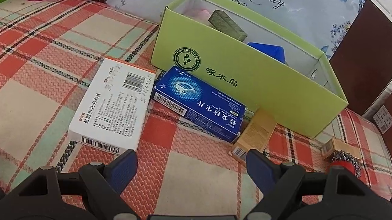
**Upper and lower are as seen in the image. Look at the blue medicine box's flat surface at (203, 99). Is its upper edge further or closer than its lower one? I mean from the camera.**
Further

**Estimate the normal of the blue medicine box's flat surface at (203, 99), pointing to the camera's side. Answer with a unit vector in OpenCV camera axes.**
[0.36, -0.61, -0.70]

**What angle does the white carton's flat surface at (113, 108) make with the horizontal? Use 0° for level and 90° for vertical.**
2 deg

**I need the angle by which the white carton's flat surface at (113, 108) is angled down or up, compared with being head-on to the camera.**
Up by 38 deg

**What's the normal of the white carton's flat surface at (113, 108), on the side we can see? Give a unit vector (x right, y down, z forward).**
[0.38, -0.61, -0.69]

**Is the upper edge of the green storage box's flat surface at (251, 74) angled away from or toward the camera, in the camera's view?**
Toward the camera

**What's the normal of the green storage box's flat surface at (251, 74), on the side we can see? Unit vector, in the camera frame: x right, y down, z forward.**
[-0.24, 0.66, -0.71]

